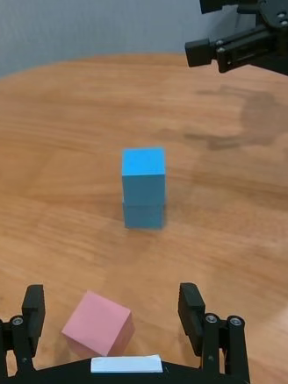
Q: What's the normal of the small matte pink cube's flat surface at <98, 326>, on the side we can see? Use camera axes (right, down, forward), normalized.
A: (-0.06, -0.69, -0.72)
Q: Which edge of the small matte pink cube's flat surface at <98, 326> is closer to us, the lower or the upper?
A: Lower
